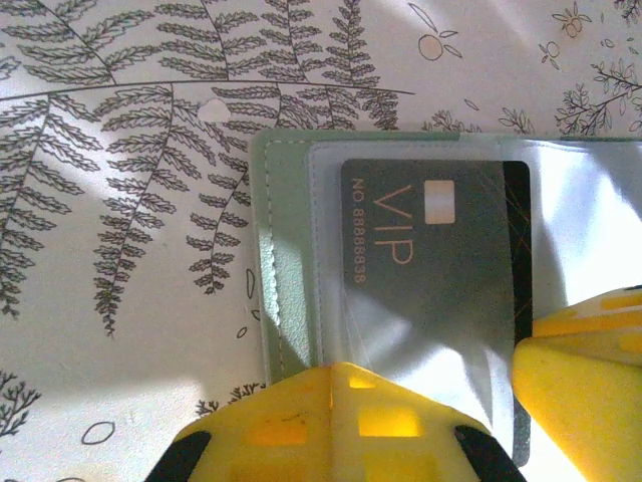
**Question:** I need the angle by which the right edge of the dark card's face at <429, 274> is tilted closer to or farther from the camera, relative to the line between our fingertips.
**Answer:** Farther by 19 degrees

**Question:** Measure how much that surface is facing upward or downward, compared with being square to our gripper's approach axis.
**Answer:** Up by 22 degrees

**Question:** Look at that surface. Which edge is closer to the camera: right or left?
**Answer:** Left

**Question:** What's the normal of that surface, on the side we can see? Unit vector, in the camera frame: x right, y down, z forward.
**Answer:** [0.30, 0.05, -0.95]

